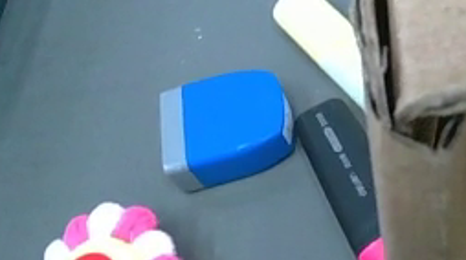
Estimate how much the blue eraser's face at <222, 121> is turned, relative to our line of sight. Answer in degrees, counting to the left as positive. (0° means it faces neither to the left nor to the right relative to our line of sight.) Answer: 21
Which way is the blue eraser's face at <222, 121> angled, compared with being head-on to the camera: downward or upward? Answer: up
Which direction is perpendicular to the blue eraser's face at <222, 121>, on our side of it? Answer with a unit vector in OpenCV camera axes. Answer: [-0.30, -0.52, -0.80]
